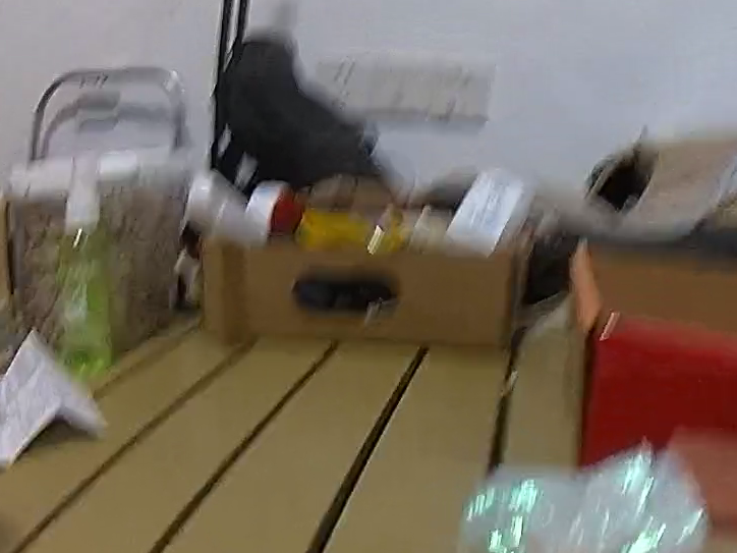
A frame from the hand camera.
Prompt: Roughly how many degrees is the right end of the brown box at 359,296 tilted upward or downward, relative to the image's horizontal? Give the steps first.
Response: Ends: right 519,302; left 200,295
Result: Downward by 1 degree

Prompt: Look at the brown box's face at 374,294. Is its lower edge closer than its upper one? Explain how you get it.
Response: Normal (right, down, forward): x=-0.24, y=0.18, z=-0.95
Result: Nope

